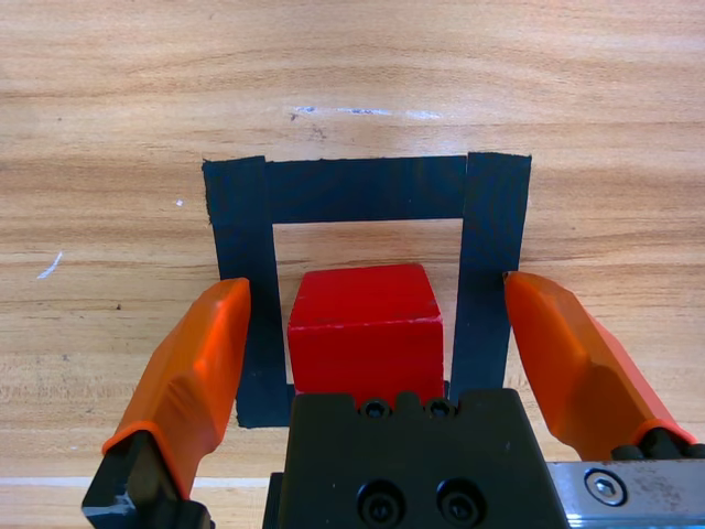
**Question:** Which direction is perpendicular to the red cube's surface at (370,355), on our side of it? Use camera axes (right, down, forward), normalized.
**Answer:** x=0.05, y=0.41, z=-0.91

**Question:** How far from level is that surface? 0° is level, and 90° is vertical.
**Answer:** 6°

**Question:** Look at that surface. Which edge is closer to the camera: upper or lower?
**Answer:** upper

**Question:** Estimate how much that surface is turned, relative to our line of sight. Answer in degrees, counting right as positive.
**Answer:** 6

